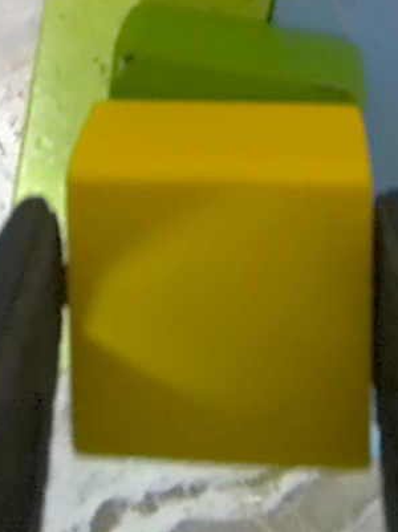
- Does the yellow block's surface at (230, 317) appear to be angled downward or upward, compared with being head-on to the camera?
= down
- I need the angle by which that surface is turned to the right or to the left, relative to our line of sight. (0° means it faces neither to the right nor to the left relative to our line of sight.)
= 3° left
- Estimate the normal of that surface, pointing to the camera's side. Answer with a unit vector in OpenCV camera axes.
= [-0.07, 0.49, -0.87]
